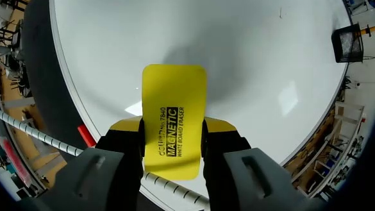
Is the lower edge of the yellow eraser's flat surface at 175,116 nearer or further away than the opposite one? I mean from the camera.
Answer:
further away
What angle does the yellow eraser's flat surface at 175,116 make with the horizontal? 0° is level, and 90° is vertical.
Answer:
6°
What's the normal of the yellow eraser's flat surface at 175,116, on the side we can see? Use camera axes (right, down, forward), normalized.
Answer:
(0.12, 0.18, -0.98)
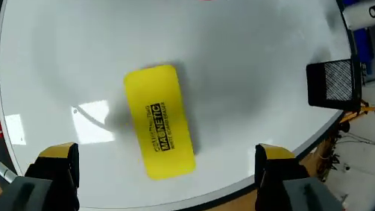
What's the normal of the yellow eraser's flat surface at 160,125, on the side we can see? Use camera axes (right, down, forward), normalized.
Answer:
(0.22, 0.10, -0.97)
